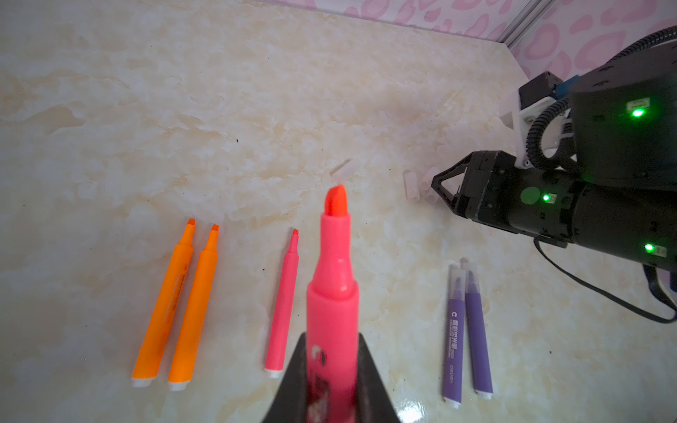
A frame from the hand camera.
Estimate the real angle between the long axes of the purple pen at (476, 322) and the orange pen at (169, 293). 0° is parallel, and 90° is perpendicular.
6°
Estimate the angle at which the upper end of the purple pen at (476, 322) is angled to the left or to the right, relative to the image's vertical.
Left by 6°
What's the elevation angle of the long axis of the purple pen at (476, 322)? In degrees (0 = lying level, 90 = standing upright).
1°
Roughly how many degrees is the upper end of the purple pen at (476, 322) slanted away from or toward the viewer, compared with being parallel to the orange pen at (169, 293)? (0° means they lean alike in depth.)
Away by 4°
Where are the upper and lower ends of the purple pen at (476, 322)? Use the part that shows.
(469, 259) and (484, 398)
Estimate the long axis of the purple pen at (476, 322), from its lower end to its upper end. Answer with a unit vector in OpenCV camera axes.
[0.14, -0.88, 0.46]
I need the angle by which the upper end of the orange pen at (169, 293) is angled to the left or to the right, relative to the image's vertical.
Right by 18°
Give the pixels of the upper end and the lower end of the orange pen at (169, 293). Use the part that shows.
(193, 218) and (140, 387)
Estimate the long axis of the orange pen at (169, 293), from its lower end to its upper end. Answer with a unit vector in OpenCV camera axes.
[0.05, -0.90, 0.43]
